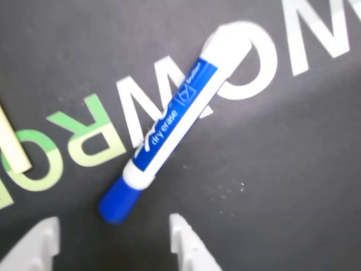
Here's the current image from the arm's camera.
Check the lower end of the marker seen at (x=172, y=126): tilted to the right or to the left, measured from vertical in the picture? left
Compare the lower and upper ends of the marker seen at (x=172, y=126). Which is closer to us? upper
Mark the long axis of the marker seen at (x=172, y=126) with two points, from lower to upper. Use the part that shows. (x=104, y=219) and (x=241, y=31)
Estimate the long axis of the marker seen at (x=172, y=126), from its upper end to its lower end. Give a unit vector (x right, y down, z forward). [-0.59, 0.79, 0.20]
